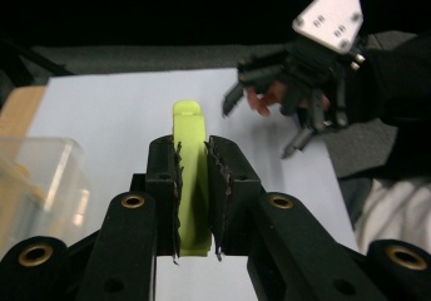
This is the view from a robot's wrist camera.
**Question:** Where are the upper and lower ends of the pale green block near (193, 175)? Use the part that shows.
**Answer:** (188, 100) and (198, 255)

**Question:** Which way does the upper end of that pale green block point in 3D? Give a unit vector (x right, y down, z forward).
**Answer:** [-0.09, -0.94, 0.33]

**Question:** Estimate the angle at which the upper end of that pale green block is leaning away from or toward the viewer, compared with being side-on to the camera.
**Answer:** 15° away from the viewer.

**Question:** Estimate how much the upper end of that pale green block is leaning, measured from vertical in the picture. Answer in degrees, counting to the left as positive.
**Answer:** 4

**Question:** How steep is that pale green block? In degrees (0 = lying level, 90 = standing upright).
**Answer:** 15°.

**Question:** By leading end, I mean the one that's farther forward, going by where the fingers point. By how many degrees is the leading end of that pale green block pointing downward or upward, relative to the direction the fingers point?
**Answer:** 53° upward.

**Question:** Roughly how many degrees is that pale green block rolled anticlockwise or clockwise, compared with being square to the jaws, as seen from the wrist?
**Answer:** 2° anticlockwise.

